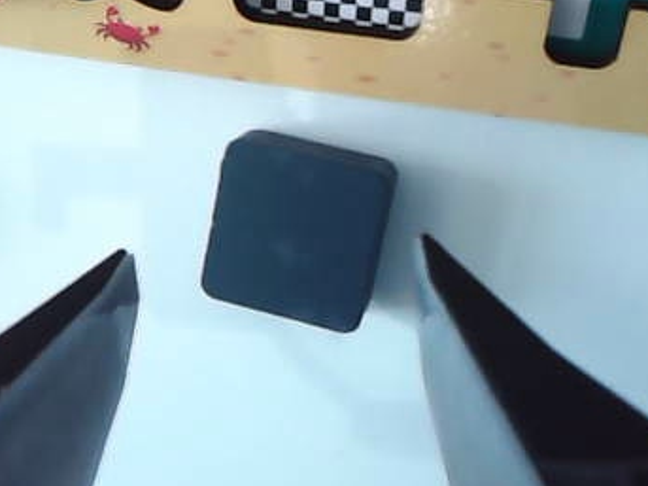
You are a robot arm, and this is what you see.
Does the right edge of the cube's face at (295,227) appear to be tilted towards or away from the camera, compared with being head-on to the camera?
Towards
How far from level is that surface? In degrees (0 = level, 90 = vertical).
3 degrees
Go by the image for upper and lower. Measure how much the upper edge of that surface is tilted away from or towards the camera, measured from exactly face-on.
17 degrees towards
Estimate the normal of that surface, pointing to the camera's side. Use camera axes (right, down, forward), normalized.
(-0.19, 0.30, -0.93)
